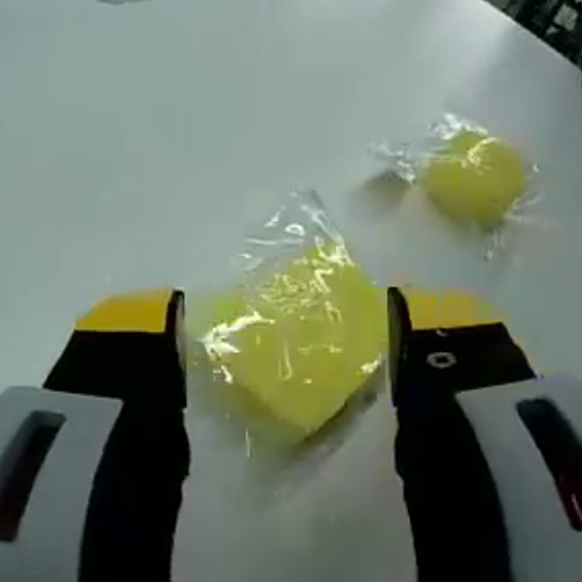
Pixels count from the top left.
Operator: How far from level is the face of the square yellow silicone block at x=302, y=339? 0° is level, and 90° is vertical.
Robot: 2°
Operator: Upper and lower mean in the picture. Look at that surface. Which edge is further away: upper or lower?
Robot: upper
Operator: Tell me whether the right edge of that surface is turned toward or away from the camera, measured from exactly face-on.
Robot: away
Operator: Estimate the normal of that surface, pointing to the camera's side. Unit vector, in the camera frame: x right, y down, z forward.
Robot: [0.25, -0.46, -0.85]
